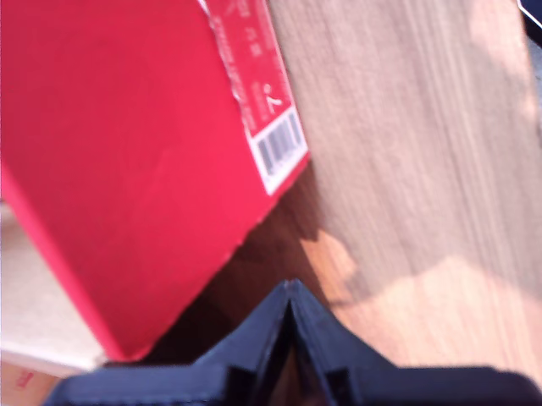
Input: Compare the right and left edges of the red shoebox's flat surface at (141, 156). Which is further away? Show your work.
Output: Normal (right, down, forward): [0.85, -0.04, -0.53]
Result: Right
